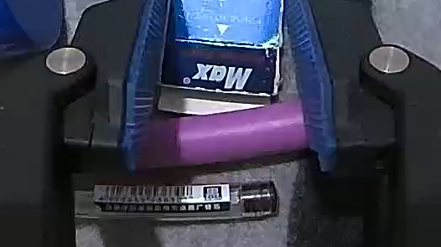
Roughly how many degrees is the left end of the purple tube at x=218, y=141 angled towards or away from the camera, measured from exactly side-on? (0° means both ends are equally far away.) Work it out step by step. Ends: left x=128, y=150; right x=307, y=126
Axis, right to left (right, down, forward): (-0.99, 0.14, 0.09)
Result: Away by 6°.
